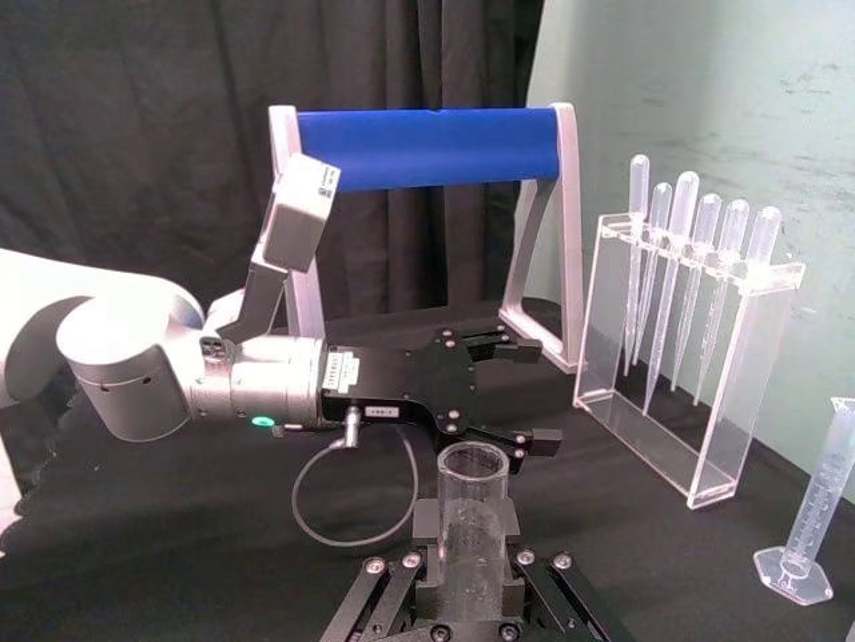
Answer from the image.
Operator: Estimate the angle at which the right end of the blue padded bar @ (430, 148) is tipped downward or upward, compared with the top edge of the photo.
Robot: 1° up
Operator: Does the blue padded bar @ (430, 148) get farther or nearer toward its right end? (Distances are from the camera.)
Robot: farther
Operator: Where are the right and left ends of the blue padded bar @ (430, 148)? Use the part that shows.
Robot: (559, 146) and (301, 151)
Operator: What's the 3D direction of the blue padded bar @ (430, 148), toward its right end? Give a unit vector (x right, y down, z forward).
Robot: x=0.94, y=-0.12, z=0.31
